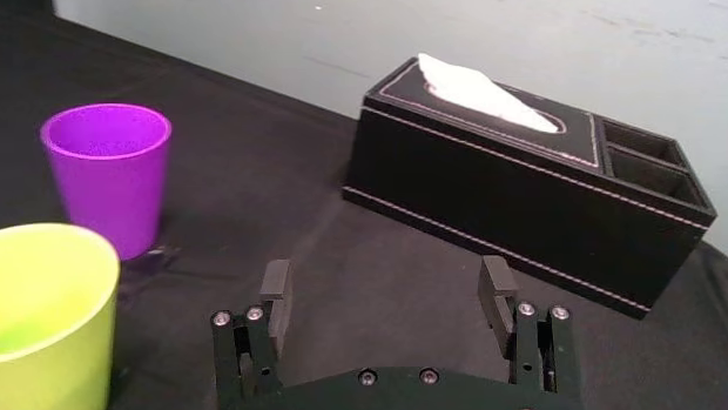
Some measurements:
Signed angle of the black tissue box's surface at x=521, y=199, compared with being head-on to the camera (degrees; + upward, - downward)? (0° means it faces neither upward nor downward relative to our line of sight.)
-29
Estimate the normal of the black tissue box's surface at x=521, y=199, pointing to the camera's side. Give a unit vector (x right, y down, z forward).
x=-0.38, y=0.49, z=-0.79
